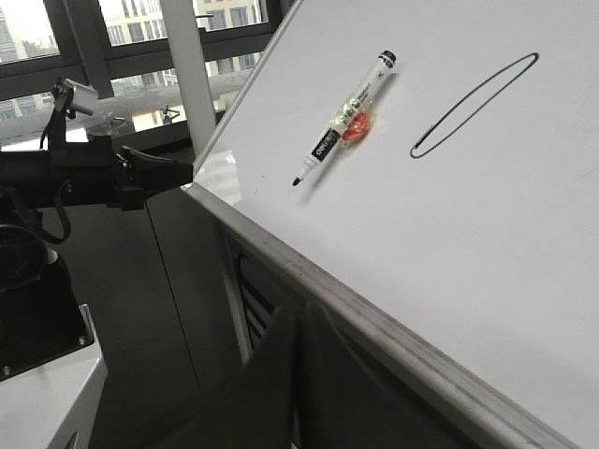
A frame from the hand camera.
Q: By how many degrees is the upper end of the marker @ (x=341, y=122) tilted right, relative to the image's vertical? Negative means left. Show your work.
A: Ends: upper (x=393, y=54); lower (x=294, y=185)
Result: 37
